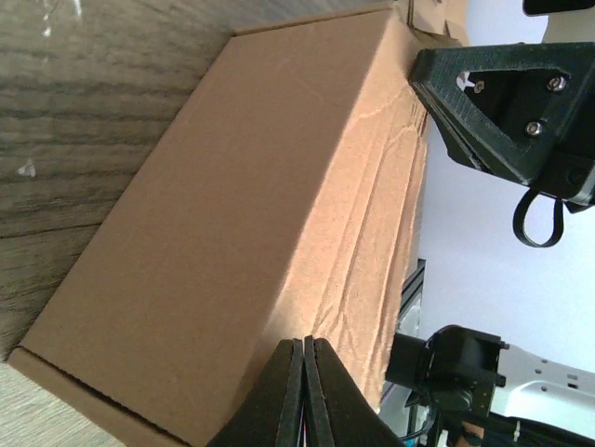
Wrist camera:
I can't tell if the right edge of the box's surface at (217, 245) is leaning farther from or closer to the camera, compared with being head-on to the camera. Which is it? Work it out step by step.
Normal (right, down, forward): (-0.36, -0.53, -0.77)
Result: Closer.
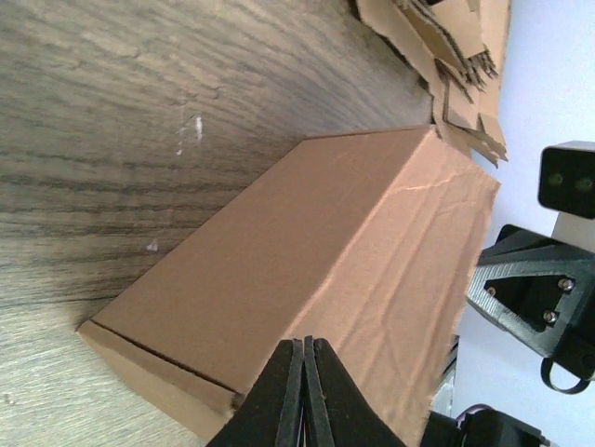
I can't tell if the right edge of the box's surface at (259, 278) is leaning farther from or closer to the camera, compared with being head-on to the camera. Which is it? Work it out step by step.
Normal (right, down, forward): (-0.31, -0.82, -0.49)
Result: Closer.
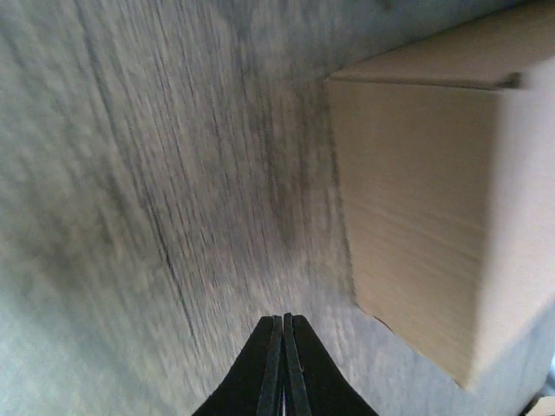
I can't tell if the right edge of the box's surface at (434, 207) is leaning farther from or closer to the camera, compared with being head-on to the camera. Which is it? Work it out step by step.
Normal (right, down, forward): (-0.83, 0.40, -0.38)
Result: Closer.
